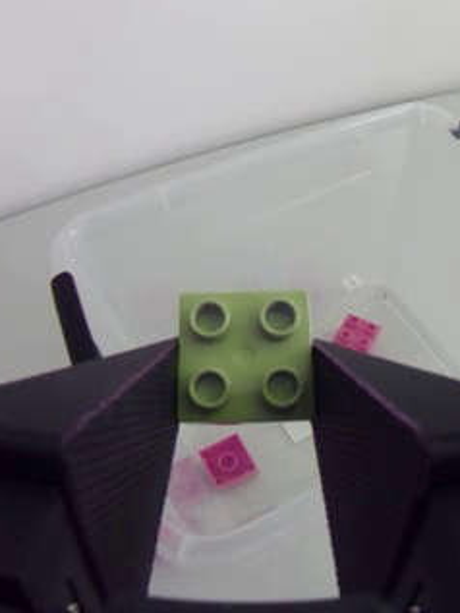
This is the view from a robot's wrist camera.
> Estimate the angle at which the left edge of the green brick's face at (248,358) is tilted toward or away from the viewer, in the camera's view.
0 degrees
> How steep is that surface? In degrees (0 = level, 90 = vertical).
24 degrees
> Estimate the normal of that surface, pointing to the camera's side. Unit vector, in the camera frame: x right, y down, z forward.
(-0.04, -0.21, -0.98)
